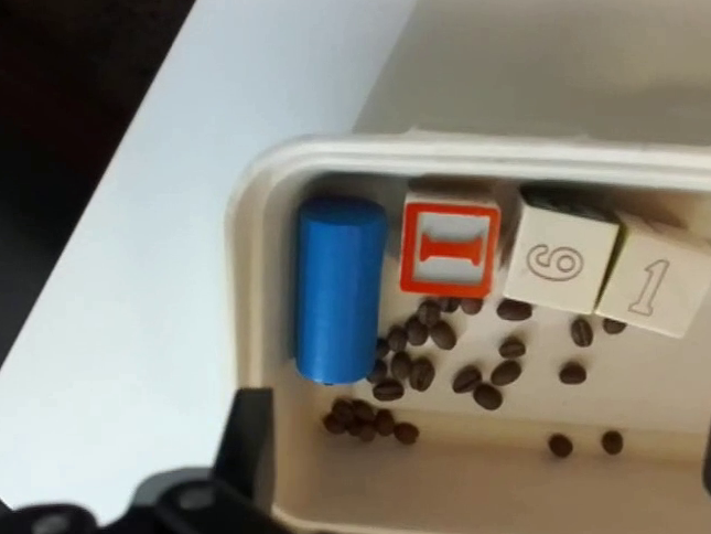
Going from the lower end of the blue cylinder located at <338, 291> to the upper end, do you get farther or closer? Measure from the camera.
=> Closer.
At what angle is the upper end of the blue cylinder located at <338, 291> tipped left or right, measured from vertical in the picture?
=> Right by 5°.
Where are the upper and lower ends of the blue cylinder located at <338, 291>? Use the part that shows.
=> <346, 197> and <331, 384>
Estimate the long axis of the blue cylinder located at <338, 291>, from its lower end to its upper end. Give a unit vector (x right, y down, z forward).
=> x=0.08, y=-0.93, z=-0.36
